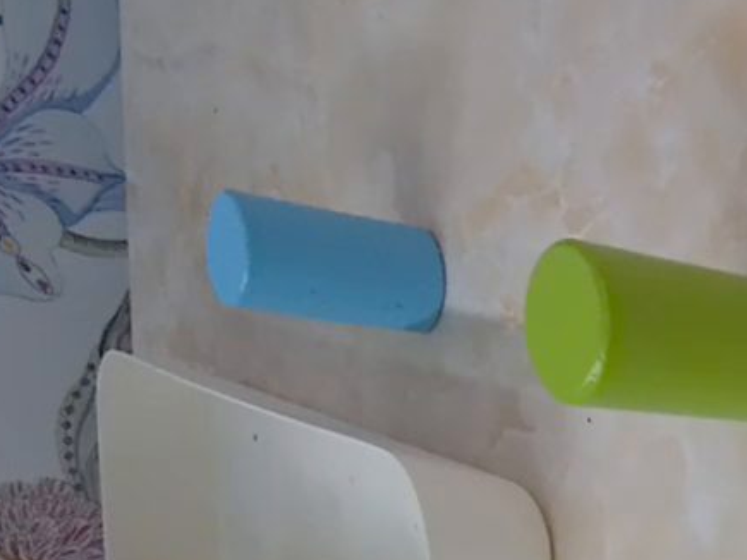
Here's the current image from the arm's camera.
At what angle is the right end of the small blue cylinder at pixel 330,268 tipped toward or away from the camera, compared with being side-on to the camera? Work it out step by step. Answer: Ends: right 445,289; left 206,246
Axis, left to right (right, down, forward): [0.90, 0.08, 0.43]
Result: away by 24 degrees
